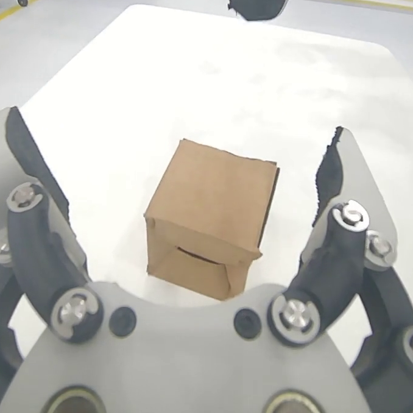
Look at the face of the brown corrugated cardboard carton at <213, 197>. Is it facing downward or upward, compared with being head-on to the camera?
upward
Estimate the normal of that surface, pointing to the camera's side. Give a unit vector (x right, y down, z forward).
x=0.07, y=-0.54, z=-0.84
